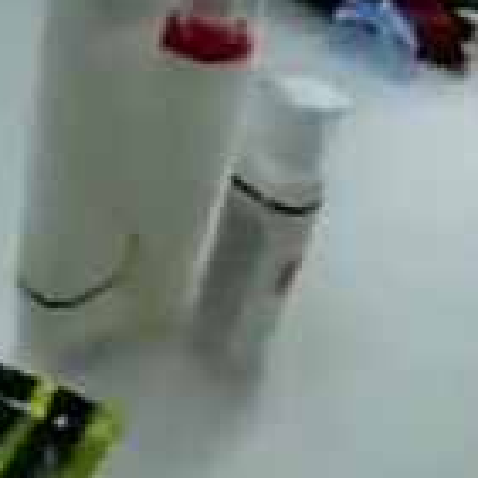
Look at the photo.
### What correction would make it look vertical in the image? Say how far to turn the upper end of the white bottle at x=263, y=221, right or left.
Turn it left by 15 degrees.

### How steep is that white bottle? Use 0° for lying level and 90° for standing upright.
85 degrees.

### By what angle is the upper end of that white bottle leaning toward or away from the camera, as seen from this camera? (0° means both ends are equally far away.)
Toward by 25 degrees.

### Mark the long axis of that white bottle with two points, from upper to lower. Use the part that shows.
x=300, y=75 and x=220, y=367

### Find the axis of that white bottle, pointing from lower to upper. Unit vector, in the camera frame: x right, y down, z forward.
x=0.25, y=-0.86, z=-0.44

